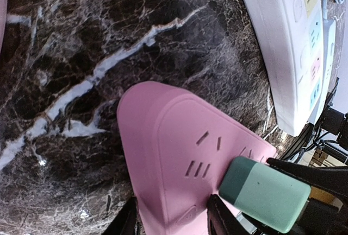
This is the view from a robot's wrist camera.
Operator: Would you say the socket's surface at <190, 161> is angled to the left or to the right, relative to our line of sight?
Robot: Right.
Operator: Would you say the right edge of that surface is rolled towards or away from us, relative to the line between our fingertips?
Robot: Away.
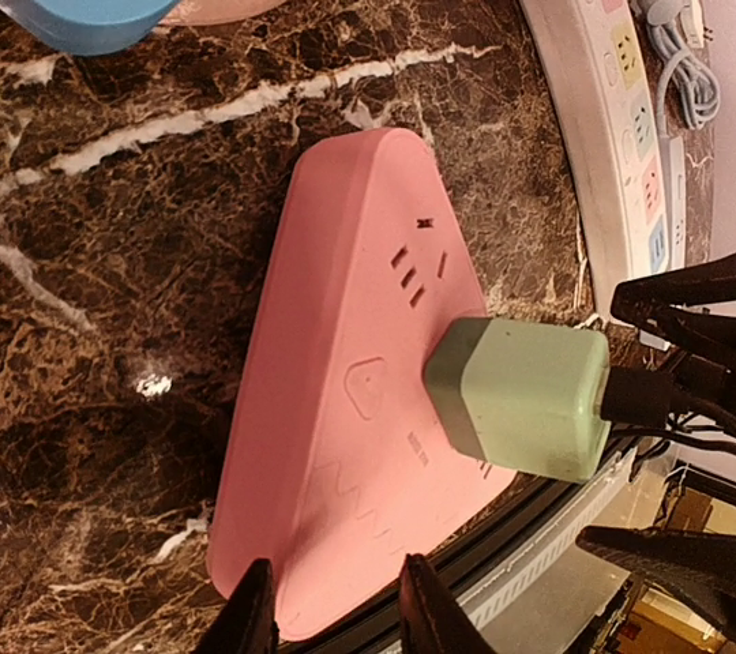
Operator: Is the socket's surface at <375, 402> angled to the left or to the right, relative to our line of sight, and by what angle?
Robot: Right by 50°.
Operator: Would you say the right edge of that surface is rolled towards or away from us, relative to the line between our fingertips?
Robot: Away.
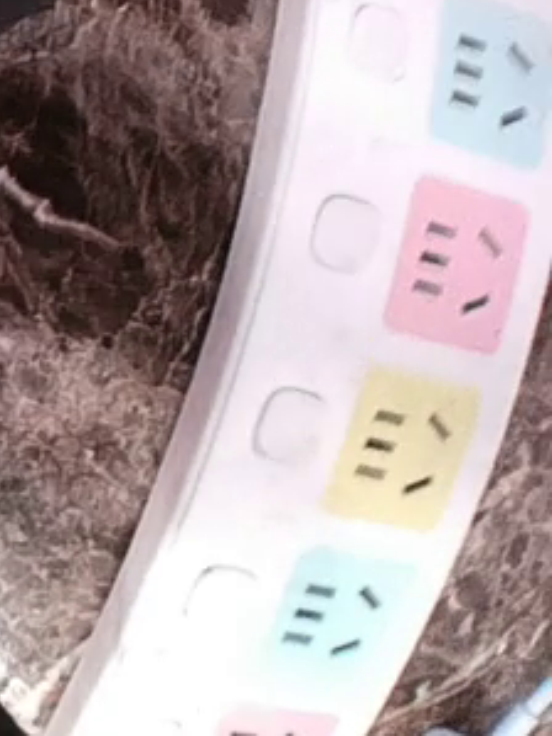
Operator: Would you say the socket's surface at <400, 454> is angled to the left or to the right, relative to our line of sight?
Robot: Right.
